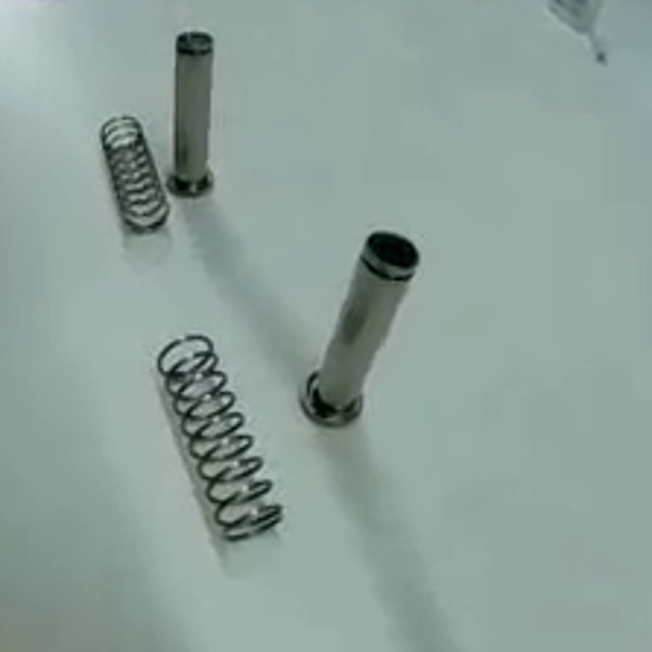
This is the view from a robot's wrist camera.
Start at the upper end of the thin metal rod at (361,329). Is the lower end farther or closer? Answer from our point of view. Farther.
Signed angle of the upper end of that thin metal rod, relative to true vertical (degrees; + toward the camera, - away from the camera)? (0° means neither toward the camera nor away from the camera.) 1
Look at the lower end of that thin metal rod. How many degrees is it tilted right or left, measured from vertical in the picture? 21 degrees left.
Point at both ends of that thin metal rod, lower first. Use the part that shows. (322,424) and (396,234)
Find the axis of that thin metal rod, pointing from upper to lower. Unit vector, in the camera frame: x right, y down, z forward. [-0.20, 0.61, 0.77]
